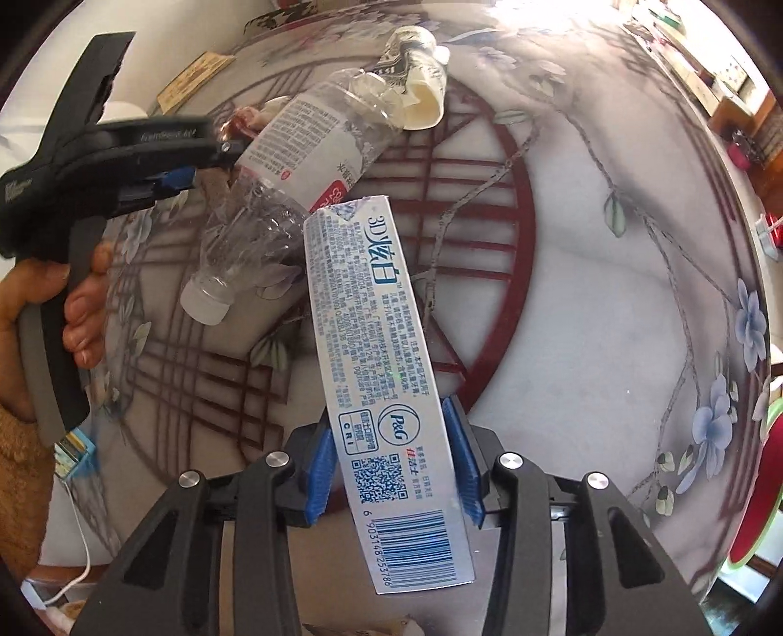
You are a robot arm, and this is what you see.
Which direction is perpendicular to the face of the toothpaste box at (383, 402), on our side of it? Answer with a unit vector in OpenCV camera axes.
[-0.13, -0.24, -0.96]
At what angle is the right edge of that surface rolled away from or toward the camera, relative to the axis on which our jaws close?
toward by 8 deg
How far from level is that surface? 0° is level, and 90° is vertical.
5 deg
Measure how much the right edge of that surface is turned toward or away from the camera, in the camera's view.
toward by 9 deg
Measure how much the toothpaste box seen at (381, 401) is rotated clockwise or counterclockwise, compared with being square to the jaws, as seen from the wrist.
counterclockwise by 15 deg
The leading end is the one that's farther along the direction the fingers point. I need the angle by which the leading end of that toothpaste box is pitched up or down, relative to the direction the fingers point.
up by 62 deg
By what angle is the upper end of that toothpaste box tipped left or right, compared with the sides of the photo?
left by 13 deg
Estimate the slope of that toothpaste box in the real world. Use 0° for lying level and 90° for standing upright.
0 deg
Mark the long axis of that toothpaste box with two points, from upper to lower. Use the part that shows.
(339, 202) and (431, 594)
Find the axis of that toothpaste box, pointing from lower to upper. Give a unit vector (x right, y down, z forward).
[-0.23, -0.94, 0.26]
